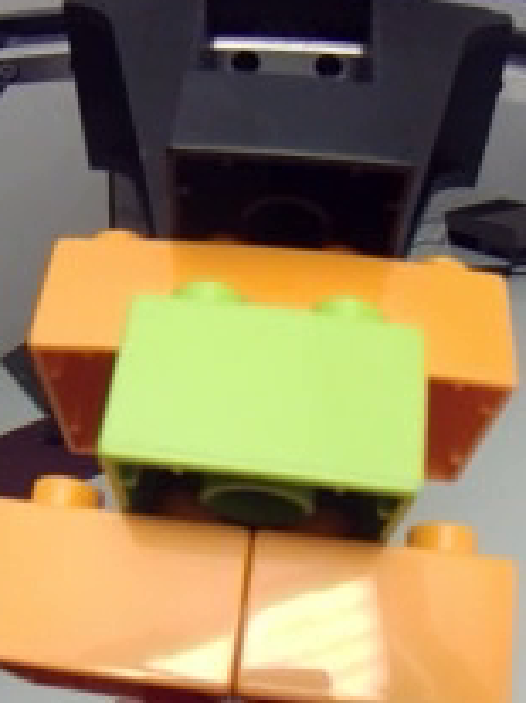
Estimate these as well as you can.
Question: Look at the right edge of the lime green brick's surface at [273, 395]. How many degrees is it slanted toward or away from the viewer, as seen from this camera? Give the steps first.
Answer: Normal (right, down, forward): (-0.01, -0.41, -0.91)
Result: 0°.

